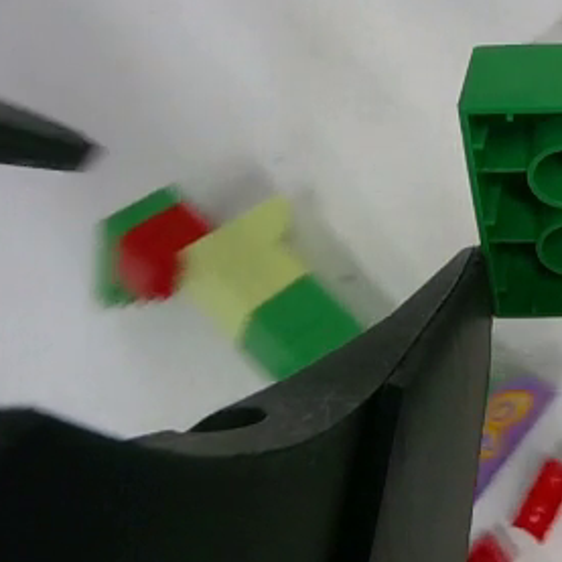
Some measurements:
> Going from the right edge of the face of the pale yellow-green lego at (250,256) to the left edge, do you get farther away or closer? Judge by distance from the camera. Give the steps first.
Normal (right, down, forward): (0.16, -0.46, -0.87)
Result: Closer.
